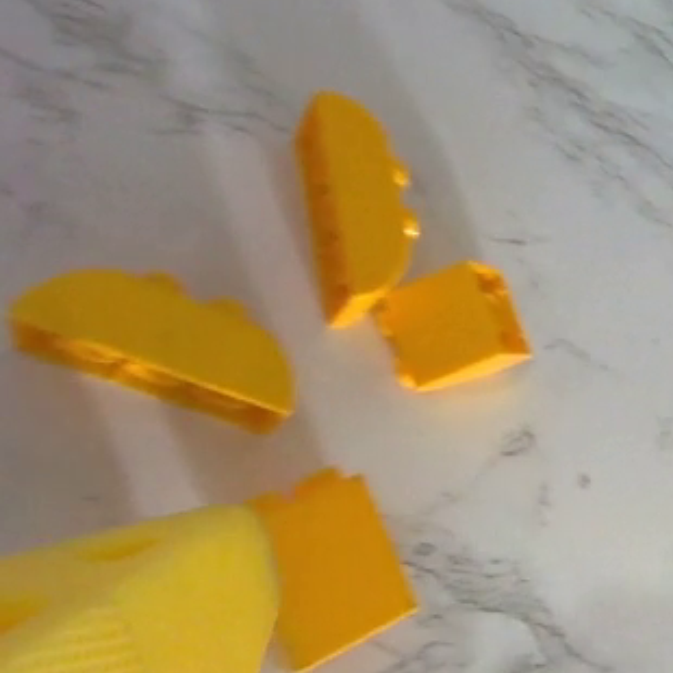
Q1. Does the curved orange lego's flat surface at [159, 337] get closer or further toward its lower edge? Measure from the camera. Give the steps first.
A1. Normal (right, down, forward): x=0.20, y=-0.26, z=-0.94
Result: closer

